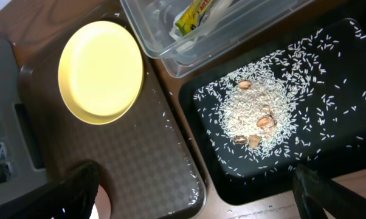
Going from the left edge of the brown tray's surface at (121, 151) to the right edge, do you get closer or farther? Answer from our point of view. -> Closer.
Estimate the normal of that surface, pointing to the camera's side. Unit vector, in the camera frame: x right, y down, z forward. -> x=-0.33, y=0.01, z=-0.94
